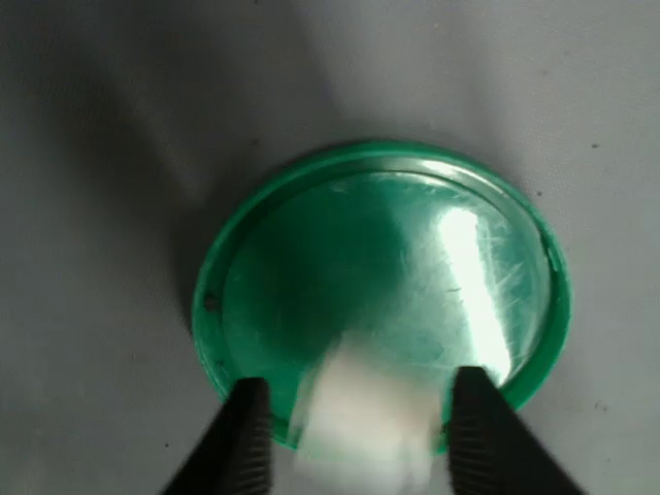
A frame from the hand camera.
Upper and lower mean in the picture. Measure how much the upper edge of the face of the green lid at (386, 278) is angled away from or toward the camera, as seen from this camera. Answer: toward by 31°
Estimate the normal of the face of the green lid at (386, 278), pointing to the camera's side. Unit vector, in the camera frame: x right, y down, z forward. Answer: (0.03, 0.47, -0.88)
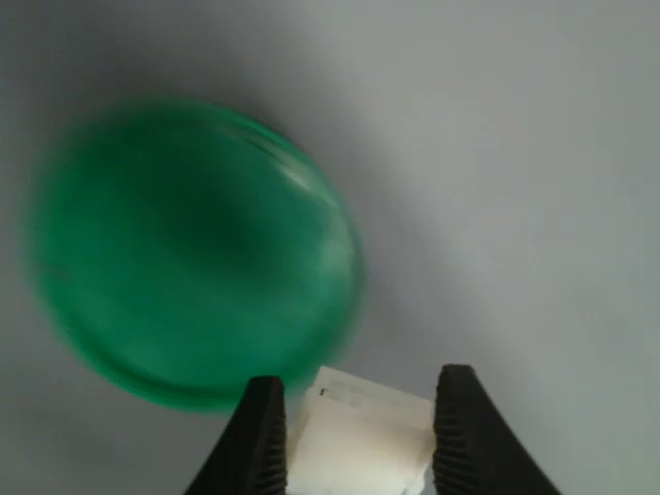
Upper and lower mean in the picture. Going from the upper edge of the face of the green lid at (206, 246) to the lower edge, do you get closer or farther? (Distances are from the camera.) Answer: farther
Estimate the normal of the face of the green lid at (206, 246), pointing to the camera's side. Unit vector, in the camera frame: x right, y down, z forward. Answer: (0.04, 0.34, -0.94)
